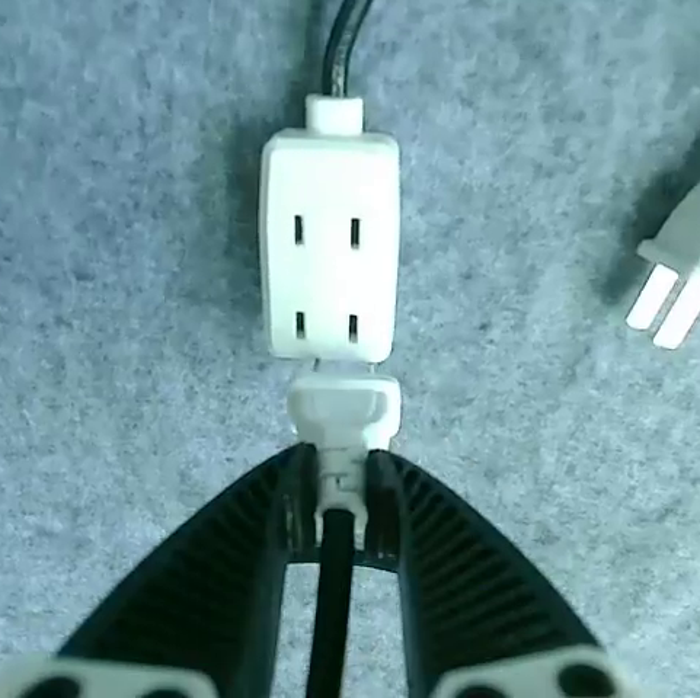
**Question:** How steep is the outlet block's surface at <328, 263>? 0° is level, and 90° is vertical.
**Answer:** 4°

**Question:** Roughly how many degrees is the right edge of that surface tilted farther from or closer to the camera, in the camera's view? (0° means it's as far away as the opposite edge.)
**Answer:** closer to the camera by 4°

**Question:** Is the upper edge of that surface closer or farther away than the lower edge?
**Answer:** closer

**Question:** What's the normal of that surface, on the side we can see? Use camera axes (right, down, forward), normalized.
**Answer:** [-0.03, 0.42, -0.91]

